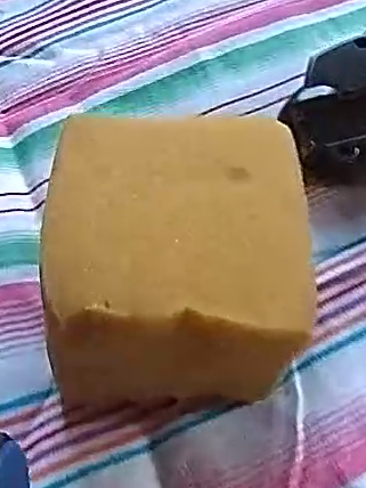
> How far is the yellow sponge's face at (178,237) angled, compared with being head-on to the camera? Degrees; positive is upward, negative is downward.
39
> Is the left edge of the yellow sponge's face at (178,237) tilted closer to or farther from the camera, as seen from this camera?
closer
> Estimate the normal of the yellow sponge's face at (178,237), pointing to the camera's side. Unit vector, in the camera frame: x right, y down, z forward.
x=0.19, y=-0.61, z=-0.77
